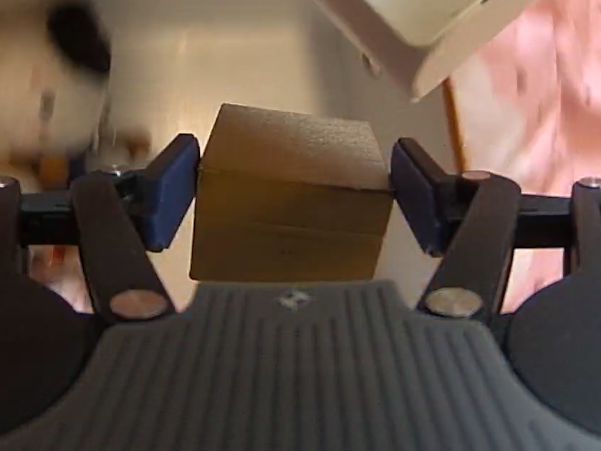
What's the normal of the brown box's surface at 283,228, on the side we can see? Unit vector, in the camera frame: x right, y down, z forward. (0.00, 0.58, -0.81)
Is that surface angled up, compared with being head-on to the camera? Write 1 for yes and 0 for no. 0
